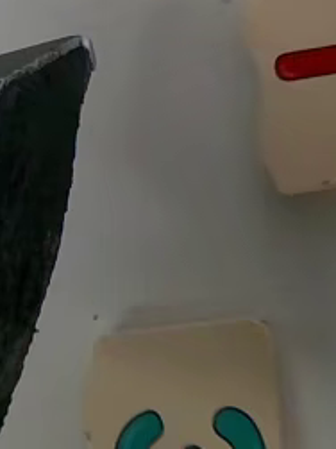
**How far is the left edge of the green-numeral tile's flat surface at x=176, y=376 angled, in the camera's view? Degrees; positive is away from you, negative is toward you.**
11

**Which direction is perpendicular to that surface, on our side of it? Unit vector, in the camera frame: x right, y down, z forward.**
[-0.20, -0.07, -0.98]

